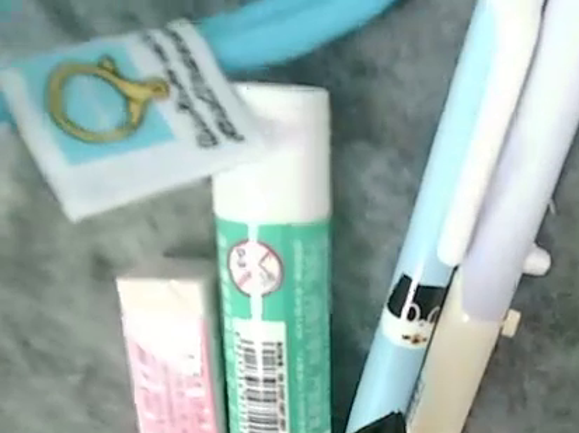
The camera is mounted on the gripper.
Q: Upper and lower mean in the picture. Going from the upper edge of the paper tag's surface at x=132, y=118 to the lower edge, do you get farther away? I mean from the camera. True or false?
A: False
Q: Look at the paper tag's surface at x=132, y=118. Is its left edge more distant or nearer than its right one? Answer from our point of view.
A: Nearer
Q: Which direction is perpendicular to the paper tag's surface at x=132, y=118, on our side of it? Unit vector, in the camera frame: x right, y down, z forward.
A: [0.32, -0.34, -0.88]
